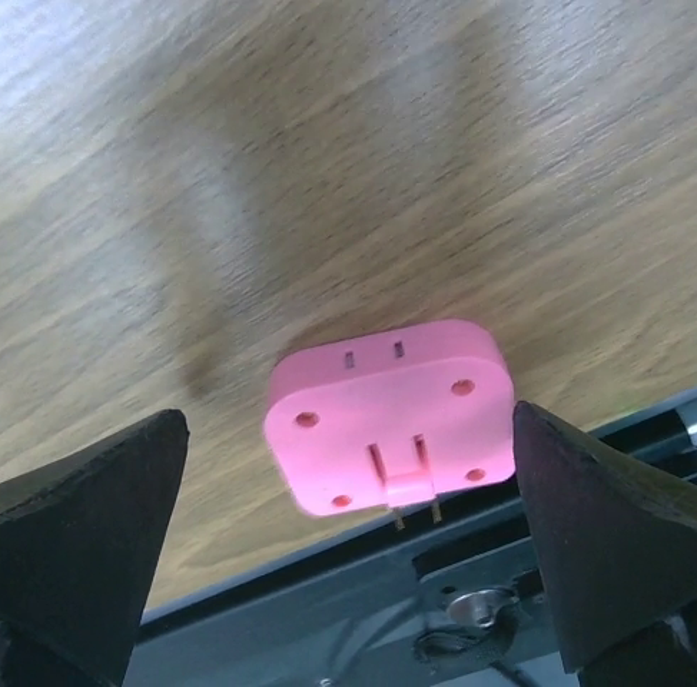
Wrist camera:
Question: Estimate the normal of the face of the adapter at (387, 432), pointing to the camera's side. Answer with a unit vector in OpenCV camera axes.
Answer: (0.04, 0.58, -0.81)

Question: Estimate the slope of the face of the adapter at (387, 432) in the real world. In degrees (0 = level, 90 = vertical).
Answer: 2 degrees

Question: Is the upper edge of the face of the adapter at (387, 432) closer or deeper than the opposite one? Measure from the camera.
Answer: Closer

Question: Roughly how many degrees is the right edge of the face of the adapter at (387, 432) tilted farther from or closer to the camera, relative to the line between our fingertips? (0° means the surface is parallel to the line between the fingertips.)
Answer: Farther by 4 degrees

